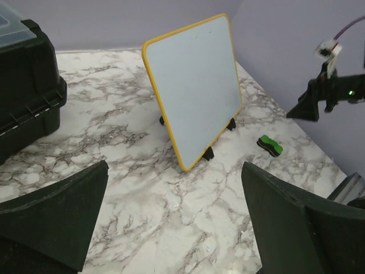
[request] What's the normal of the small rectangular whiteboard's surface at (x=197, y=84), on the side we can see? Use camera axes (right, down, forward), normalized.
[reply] (0.80, 0.07, -0.60)
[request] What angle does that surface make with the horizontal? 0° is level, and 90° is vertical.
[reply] 48°
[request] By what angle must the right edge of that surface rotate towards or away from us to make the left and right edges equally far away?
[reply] turn it towards us by 57°
